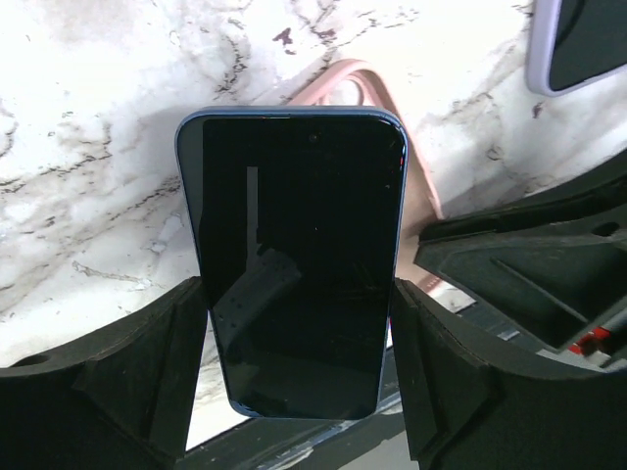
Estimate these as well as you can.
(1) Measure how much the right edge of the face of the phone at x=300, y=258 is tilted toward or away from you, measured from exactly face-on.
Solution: 4 degrees toward
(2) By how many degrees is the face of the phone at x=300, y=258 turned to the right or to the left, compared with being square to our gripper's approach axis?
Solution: 1 degree left
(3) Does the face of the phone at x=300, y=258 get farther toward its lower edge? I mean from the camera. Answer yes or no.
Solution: yes
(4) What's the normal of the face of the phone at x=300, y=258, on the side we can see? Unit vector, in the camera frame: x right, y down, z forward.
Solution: [-0.03, 0.48, -0.88]
